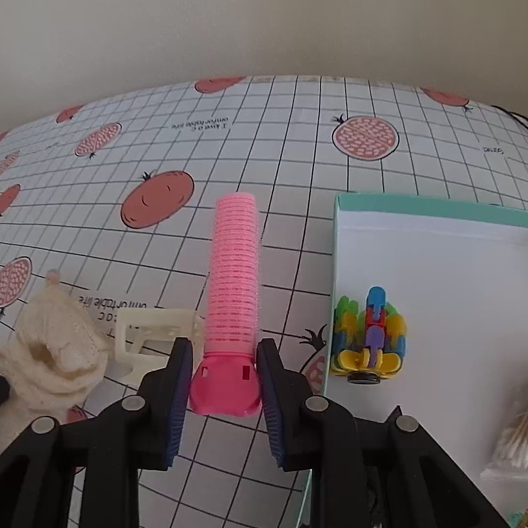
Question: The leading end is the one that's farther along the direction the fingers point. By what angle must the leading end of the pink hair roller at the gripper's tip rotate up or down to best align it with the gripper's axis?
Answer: Turn it 51° down.

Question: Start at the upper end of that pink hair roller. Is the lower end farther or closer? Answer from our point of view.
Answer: Closer.

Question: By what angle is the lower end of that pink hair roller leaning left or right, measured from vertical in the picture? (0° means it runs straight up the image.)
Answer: 3° left.

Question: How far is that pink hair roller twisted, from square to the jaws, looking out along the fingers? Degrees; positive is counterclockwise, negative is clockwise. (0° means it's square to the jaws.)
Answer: -5

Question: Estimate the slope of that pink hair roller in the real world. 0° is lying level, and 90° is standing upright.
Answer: 4°.

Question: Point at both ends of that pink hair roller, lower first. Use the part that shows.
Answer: x=225, y=416 and x=238, y=192

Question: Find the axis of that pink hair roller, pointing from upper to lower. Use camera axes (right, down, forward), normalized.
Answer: [-0.01, 0.90, -0.43]

